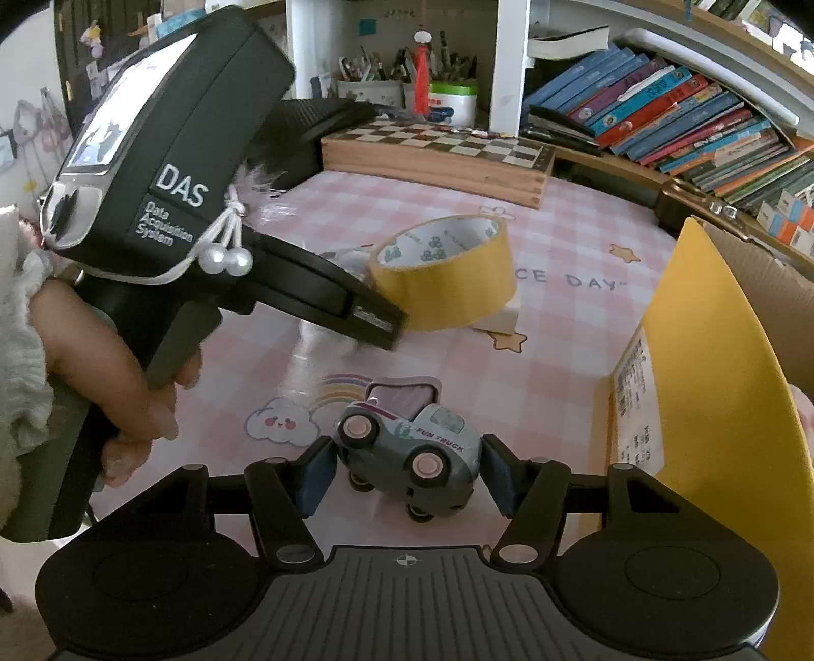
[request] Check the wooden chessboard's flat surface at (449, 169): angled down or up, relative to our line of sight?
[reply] Down
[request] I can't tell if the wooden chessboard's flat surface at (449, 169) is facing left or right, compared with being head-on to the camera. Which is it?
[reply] Left
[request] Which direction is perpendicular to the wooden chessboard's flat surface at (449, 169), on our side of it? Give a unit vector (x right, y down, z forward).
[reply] (-0.40, 0.53, -0.75)
